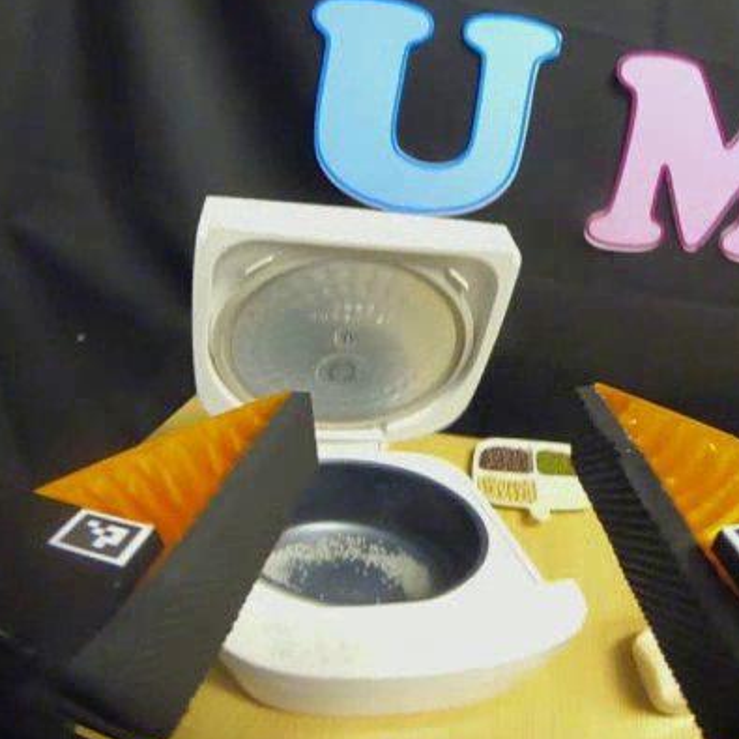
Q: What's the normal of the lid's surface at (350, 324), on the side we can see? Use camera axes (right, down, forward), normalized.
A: (0.11, 0.70, -0.70)
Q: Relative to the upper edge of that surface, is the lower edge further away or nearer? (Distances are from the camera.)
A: further away
